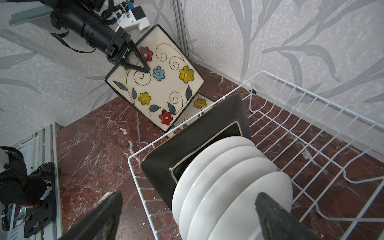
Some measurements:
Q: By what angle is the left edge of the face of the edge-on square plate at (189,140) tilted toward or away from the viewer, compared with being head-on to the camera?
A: 14° toward the viewer.
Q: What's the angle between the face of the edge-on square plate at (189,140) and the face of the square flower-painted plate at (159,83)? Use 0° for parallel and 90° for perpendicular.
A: 14°.
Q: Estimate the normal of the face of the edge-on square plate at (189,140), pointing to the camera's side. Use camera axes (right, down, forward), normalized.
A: x=0.26, y=-0.07, z=-0.96
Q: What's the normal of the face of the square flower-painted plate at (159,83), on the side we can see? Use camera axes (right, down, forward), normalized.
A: x=0.41, y=0.10, z=-0.90
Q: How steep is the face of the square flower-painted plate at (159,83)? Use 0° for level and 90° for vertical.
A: 55°.
